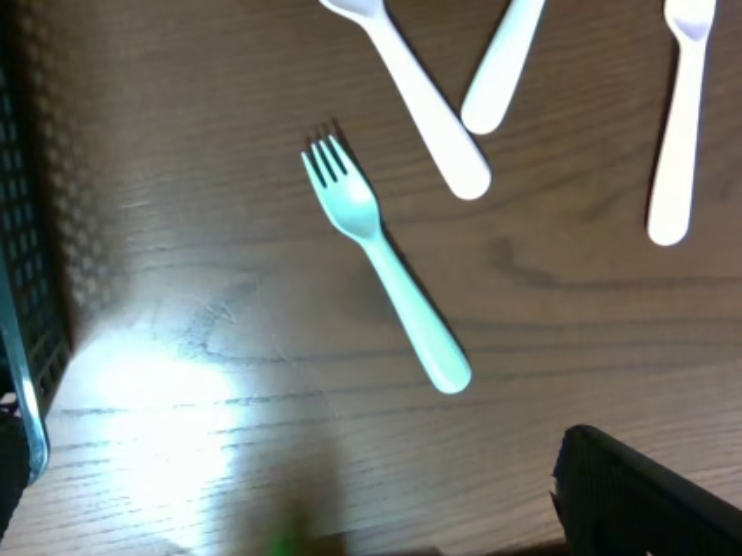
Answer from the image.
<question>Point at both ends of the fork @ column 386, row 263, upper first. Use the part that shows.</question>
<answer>column 313, row 142 and column 461, row 389</answer>
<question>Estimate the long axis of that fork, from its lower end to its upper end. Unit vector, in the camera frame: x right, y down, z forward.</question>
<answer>(-0.49, -0.81, -0.33)</answer>
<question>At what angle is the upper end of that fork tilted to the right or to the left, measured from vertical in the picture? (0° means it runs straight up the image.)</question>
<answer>31° left</answer>
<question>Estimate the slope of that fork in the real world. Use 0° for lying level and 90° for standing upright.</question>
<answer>0°</answer>
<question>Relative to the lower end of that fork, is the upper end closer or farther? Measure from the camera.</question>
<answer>closer</answer>
